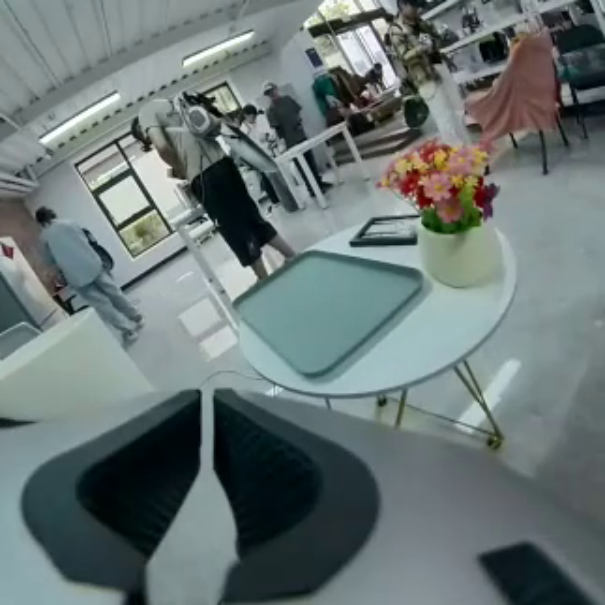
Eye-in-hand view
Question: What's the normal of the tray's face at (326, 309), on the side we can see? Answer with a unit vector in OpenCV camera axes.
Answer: [-0.36, -0.80, -0.48]

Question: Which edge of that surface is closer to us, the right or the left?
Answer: right

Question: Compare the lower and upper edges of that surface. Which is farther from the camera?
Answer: upper

